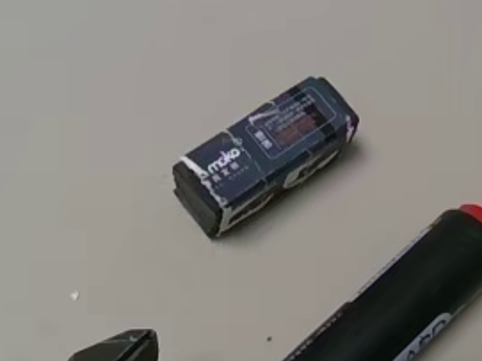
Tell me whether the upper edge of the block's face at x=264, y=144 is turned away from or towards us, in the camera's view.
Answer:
Away from us
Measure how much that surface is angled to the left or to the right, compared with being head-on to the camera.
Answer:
10 deg to the right
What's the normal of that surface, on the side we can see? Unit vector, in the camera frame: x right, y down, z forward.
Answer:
[0.12, -0.46, -0.88]
